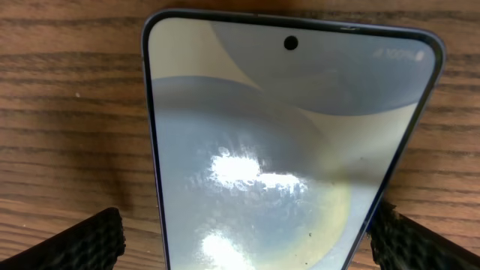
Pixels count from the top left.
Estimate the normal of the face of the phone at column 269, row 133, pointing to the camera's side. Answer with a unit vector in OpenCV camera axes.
[-0.07, 0.41, -0.91]
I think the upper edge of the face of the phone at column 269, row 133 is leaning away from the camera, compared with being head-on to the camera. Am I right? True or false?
false
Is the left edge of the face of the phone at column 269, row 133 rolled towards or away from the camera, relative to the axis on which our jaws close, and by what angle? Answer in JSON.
{"direction": "away", "degrees": 4}
